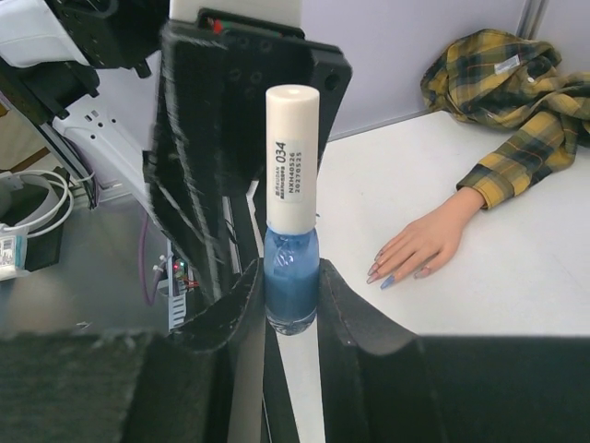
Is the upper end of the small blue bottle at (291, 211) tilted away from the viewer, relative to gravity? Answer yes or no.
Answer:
Yes
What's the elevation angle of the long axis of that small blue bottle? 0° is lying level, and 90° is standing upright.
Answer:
62°
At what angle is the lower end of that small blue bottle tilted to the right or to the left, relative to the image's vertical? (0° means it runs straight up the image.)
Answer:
To the right by 1°
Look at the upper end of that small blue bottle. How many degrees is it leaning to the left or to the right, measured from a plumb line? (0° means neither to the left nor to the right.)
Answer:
To the right by 14°
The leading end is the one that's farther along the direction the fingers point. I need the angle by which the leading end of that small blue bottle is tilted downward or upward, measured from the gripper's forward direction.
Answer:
Upward by 64°
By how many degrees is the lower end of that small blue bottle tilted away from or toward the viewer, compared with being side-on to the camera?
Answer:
Away from the viewer by 25°
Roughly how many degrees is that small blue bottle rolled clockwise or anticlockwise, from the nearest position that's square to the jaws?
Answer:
0°
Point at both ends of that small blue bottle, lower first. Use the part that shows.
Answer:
(293, 334) and (289, 85)
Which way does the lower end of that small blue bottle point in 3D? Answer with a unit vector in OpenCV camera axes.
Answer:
(0.01, 0.92, 0.40)
